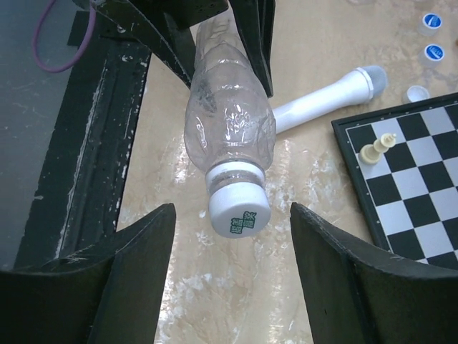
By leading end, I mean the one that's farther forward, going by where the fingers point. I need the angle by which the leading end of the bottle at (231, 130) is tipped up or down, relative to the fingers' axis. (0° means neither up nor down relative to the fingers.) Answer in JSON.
{"direction": "up", "degrees": 11}

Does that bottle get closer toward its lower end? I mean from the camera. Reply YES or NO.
YES

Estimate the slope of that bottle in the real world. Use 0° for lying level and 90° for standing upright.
13°

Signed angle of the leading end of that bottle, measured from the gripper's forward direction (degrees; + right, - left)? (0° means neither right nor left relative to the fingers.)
-5

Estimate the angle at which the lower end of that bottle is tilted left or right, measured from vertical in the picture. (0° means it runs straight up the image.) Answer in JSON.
{"direction": "right", "degrees": 6}

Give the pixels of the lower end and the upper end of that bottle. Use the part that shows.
(242, 237) and (219, 10)

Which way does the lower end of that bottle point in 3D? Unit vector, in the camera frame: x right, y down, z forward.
x=0.08, y=0.87, z=-0.49

